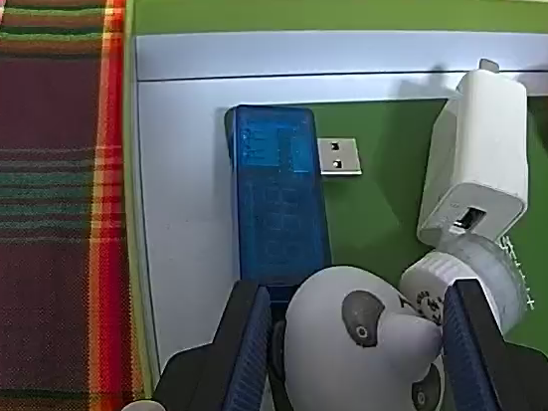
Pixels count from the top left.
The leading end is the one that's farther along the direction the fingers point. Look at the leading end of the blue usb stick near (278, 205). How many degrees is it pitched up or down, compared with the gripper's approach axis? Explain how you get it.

Ends: upper (273, 102); lower (285, 308)
Axis, lower to upper (right, down, forward): x=-0.04, y=-0.87, z=0.50
Fingers: x=0.11, y=-0.37, z=0.92
Result: 39 deg up

